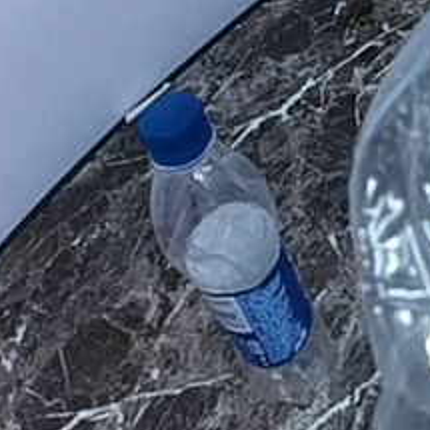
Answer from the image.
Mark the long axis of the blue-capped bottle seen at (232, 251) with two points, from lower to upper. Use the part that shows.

(317, 399) and (159, 97)

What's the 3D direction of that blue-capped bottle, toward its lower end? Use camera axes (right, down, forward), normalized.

x=0.36, y=0.69, z=0.62

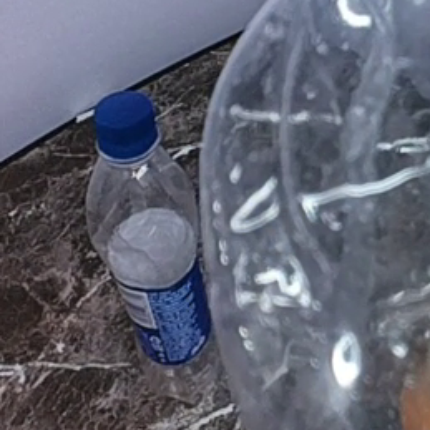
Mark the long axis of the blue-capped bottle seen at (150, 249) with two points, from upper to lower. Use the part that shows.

(119, 93) and (198, 400)

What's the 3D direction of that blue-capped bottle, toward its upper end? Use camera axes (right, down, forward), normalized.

x=-0.11, y=-0.78, z=-0.62

